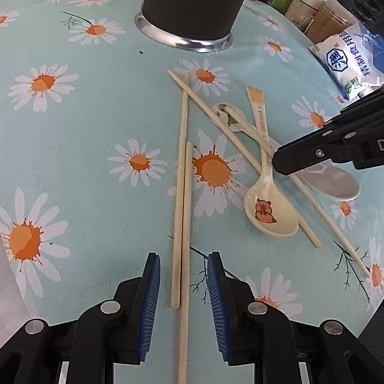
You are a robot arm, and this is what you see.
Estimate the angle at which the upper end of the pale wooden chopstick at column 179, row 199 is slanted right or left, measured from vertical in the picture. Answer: 3° right
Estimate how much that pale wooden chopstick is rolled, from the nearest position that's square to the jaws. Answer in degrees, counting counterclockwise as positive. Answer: -2
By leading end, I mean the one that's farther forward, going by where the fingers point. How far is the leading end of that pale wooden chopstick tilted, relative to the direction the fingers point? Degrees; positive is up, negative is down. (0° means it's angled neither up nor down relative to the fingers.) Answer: 51
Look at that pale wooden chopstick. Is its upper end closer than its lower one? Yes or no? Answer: No
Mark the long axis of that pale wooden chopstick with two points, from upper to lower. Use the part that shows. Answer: column 185, row 91 and column 174, row 308
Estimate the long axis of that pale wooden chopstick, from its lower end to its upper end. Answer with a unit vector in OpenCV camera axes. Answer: [0.02, -0.91, 0.42]
